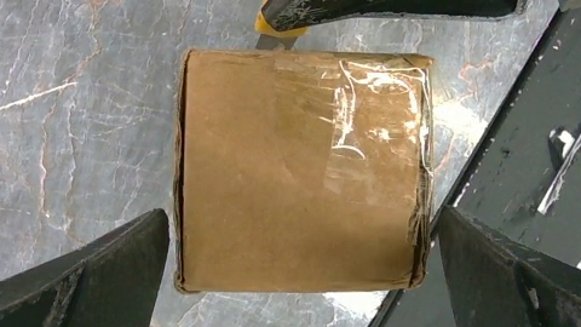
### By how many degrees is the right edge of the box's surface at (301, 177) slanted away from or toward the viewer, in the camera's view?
4° away from the viewer

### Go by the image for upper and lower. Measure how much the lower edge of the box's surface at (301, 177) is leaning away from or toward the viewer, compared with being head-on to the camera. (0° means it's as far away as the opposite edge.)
5° away from the viewer

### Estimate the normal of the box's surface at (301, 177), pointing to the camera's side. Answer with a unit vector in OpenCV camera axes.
(0.04, 0.06, -1.00)

